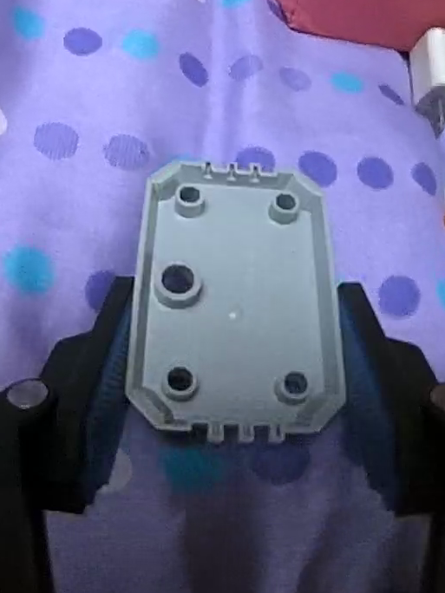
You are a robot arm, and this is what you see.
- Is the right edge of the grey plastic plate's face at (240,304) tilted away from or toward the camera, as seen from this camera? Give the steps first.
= Normal (right, down, forward): [0.11, -0.45, -0.89]
Result: away
